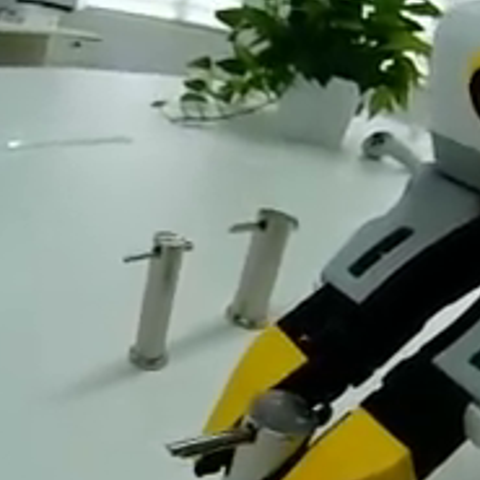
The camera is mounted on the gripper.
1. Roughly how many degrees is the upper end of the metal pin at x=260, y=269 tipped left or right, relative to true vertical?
1° left
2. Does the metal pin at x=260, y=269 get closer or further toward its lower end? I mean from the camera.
further
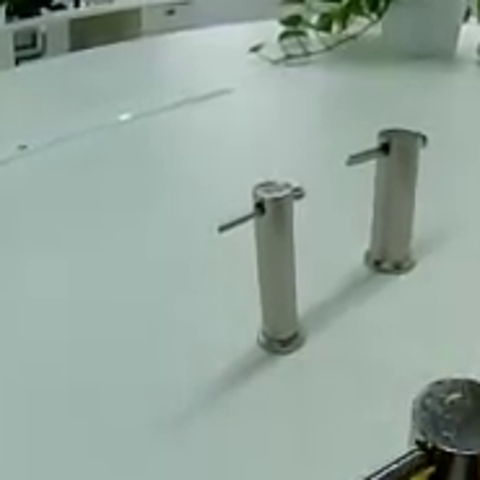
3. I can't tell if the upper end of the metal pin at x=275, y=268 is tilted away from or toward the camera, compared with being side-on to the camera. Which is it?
toward
